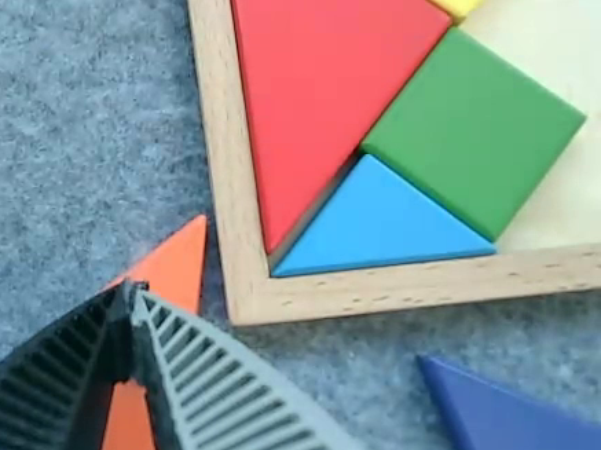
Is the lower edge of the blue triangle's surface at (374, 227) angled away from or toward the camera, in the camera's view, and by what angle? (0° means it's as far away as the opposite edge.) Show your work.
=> Normal (right, down, forward): (0.16, -0.14, -0.98)
Result: Toward the camera by 8 deg.
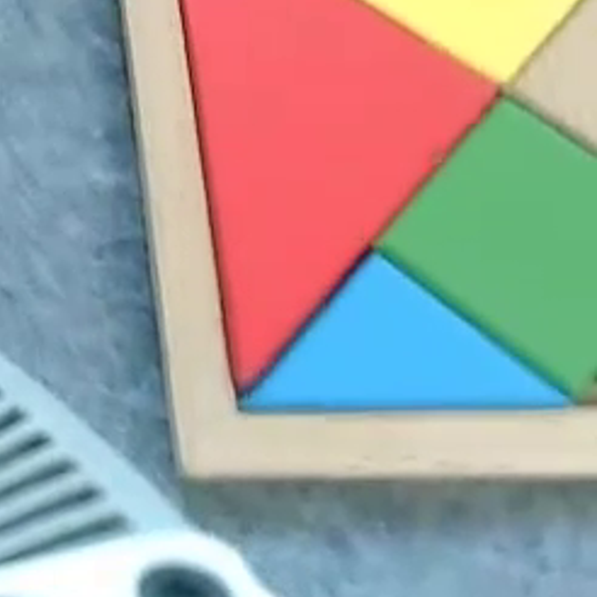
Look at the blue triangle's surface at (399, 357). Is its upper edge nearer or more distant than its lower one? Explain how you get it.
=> Normal (right, down, forward): (0.21, -0.21, -0.96)
Result: More distant.
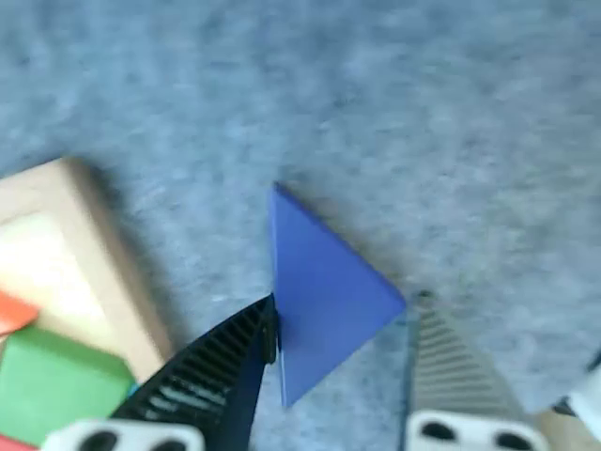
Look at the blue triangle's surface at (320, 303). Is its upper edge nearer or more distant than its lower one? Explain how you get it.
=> Normal (right, down, forward): (-0.06, 0.35, -0.94)
Result: Nearer.
